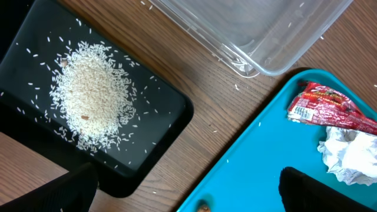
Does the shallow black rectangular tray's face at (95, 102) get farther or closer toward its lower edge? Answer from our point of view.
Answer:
Farther.
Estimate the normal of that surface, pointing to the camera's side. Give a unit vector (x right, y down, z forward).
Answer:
(0.03, 0.23, -0.97)
